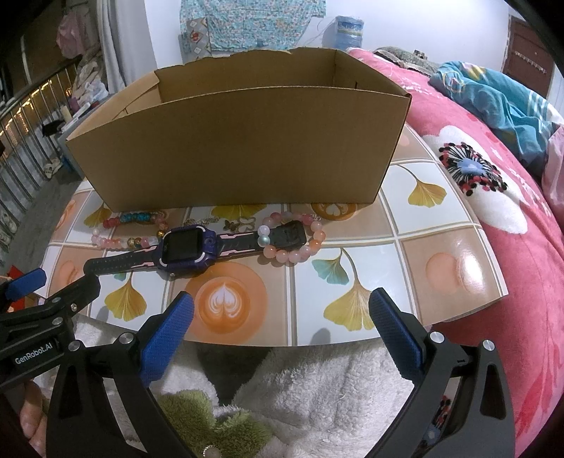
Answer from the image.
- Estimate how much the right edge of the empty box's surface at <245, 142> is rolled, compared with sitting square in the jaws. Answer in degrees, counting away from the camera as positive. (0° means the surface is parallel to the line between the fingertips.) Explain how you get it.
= Normal (right, down, forward): [0.00, 0.85, -0.53]
Line between the fingertips: [1.00, 0.00, 0.01]
Result: 0
